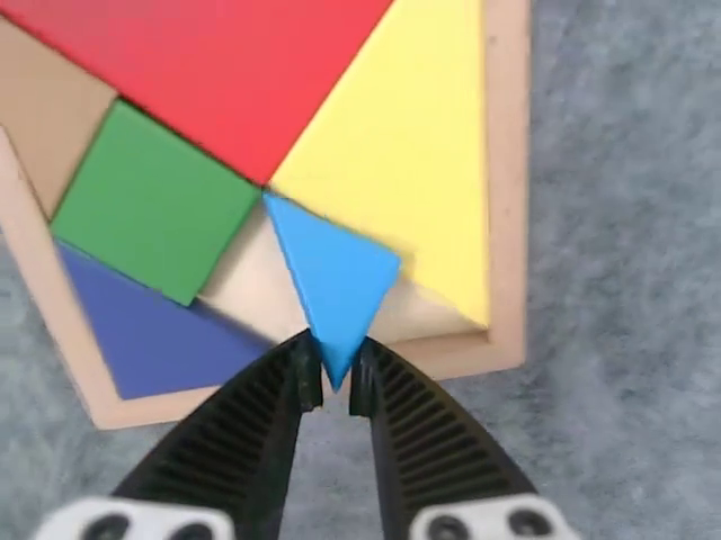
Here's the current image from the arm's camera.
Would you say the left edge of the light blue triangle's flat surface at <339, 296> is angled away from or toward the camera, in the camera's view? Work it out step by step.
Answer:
Normal (right, down, forward): (0.21, -0.05, -0.98)
Result: Toward
